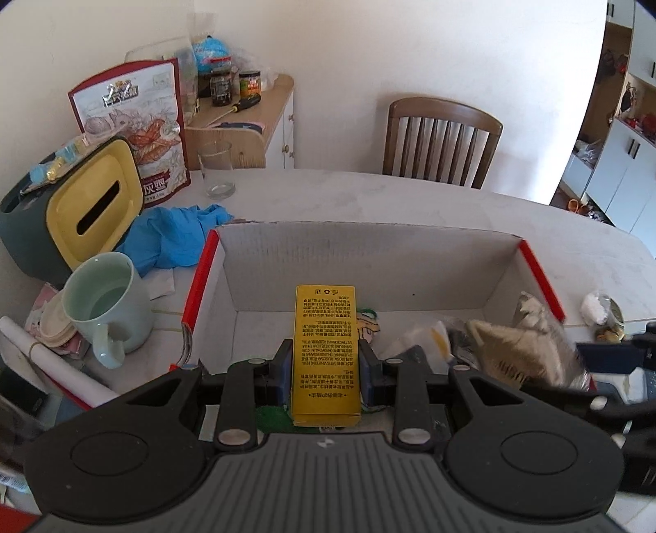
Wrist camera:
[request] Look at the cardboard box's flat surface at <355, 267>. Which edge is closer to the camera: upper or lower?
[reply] upper
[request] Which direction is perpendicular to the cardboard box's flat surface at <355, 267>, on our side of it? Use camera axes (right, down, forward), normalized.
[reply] [0.03, 0.66, -0.75]
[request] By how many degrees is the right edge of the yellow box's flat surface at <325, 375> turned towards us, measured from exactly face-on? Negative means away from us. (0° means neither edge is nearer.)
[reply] -1
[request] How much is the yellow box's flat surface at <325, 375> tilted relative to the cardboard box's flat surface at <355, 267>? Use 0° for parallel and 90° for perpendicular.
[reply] 75°
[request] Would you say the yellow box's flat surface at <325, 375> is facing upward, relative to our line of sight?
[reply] yep
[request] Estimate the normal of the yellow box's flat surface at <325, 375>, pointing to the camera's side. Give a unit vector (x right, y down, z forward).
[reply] [0.03, -0.55, -0.83]
